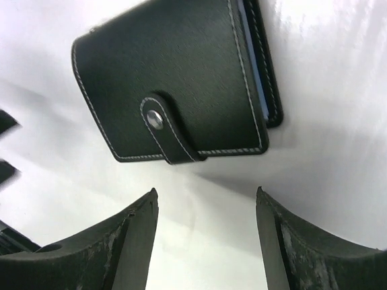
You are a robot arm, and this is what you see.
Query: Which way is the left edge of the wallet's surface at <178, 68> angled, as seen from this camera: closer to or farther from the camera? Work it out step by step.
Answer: Normal (right, down, forward): x=-0.54, y=0.35, z=-0.77
Result: farther from the camera
